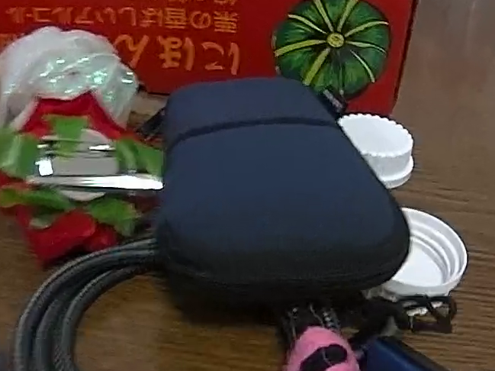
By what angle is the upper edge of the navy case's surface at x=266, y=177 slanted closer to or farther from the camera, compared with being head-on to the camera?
58 degrees farther

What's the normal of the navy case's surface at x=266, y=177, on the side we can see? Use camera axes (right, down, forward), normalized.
(-0.01, -0.84, -0.54)

